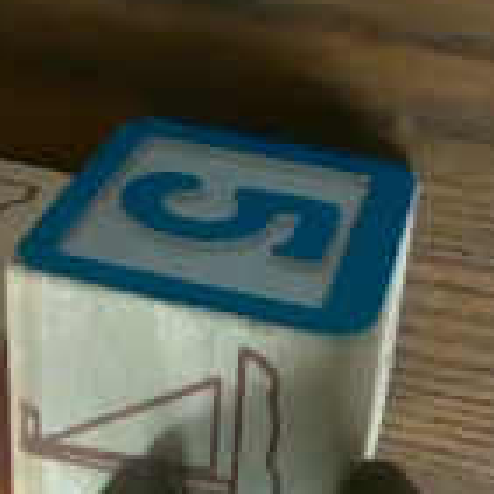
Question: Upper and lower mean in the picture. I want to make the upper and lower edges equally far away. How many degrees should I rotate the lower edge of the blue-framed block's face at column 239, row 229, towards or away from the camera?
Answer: Turn it away from the camera by 55°.

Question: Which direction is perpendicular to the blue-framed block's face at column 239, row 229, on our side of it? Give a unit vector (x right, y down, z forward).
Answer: (0.06, -0.81, -0.59)

